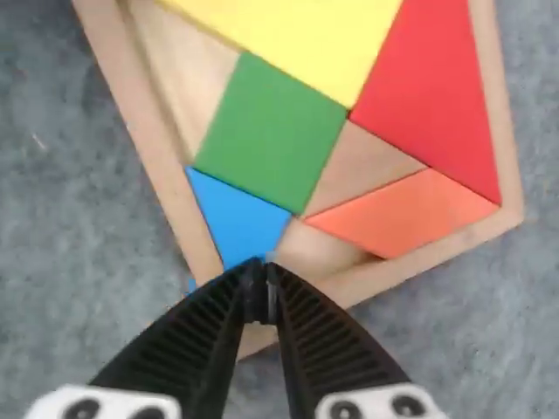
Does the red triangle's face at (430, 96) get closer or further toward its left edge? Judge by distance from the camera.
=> Closer
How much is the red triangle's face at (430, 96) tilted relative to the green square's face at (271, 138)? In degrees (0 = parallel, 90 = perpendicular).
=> 1°
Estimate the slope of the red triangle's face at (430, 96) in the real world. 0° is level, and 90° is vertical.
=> 0°
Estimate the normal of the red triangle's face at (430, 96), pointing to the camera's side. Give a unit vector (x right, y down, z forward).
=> (0.27, 0.16, -0.95)
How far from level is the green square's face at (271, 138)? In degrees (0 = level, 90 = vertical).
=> 2°
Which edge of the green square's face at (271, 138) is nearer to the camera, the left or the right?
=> The left edge
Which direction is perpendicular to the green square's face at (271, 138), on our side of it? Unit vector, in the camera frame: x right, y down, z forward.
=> (0.24, 0.16, -0.96)
